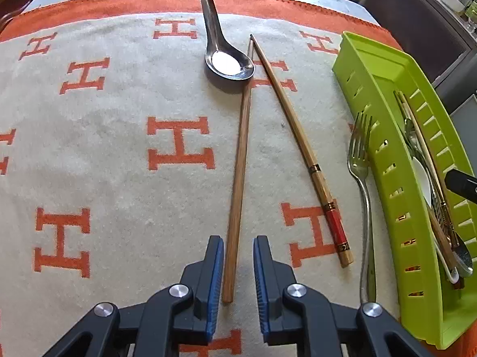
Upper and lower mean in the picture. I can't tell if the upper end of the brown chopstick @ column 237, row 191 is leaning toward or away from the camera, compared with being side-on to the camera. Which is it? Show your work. Ends: upper column 248, row 78; lower column 226, row 303
Axis, lower to upper (right, down, forward): [0.09, -0.90, 0.43]
Result: away from the camera
